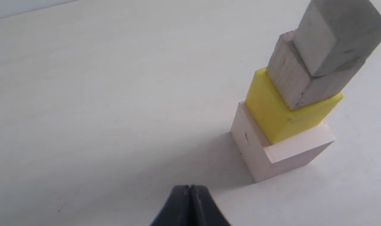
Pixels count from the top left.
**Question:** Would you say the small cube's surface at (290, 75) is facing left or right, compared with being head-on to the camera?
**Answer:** left

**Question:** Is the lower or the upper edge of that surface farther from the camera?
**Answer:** lower

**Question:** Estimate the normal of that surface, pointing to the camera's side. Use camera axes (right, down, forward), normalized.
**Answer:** (-0.89, 0.37, -0.27)

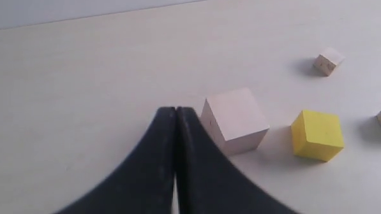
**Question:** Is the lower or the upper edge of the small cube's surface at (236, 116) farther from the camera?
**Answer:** upper

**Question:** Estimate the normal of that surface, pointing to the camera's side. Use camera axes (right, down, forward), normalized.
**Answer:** (0.11, -0.50, -0.86)

